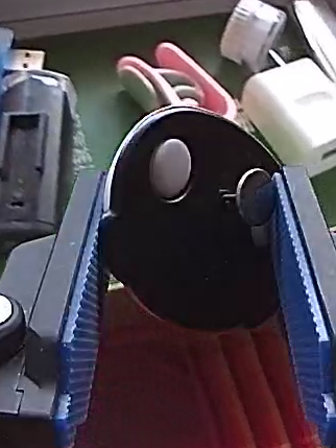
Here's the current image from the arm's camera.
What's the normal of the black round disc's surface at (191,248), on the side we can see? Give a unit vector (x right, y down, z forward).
[0.13, 0.07, -0.99]

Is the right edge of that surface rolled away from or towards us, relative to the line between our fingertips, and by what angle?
Away from us by 8°.

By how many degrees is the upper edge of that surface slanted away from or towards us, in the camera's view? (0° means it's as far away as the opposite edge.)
Towards us by 6°.

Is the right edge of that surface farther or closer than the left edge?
Farther.

